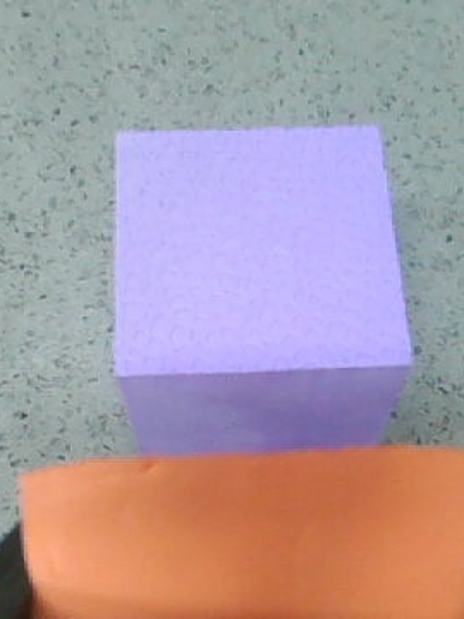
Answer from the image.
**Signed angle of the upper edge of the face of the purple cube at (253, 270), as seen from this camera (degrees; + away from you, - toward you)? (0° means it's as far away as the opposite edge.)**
31

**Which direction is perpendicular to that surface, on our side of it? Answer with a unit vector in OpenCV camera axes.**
(-0.02, -0.47, -0.88)

